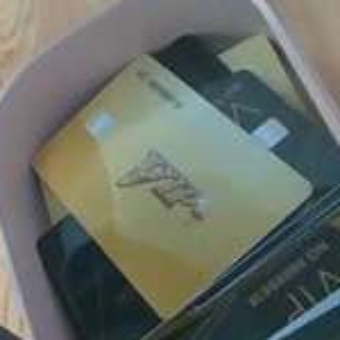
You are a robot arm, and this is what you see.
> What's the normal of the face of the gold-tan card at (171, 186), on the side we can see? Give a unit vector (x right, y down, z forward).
[-0.45, -0.48, -0.75]
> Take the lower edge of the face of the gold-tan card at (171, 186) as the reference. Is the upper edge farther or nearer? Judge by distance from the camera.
farther
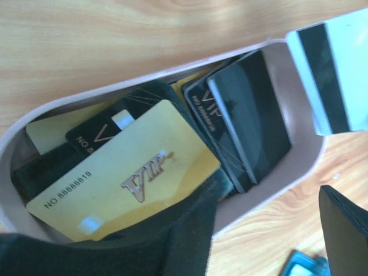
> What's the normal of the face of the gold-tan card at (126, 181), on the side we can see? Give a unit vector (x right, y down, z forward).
[0.26, 0.15, -0.95]
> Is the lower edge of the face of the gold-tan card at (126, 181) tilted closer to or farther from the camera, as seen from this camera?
farther from the camera
